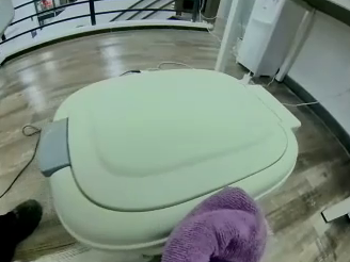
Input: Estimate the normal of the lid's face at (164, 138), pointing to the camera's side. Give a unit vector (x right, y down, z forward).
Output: x=0.11, y=-0.72, z=-0.69
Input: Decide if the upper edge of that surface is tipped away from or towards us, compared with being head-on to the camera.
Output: Away.
